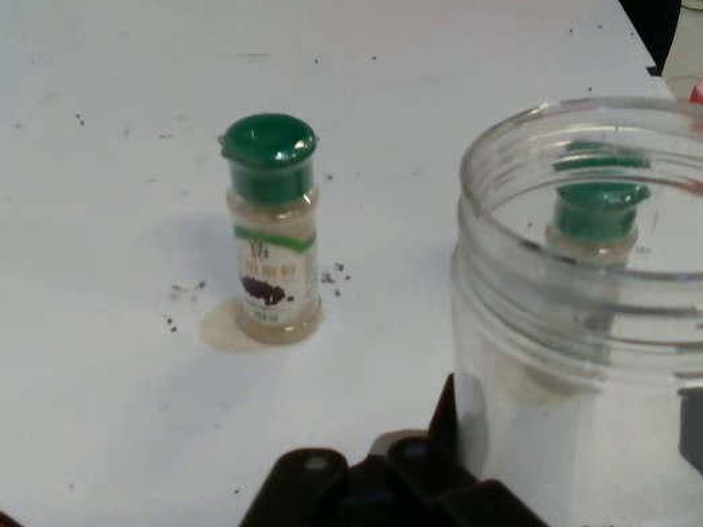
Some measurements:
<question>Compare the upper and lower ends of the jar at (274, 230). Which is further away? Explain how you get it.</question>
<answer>Ends: lower (279, 343); upper (268, 114)
Axis, upper to lower (right, down, forward): x=-0.02, y=0.79, z=0.62
Result: The lower end.</answer>
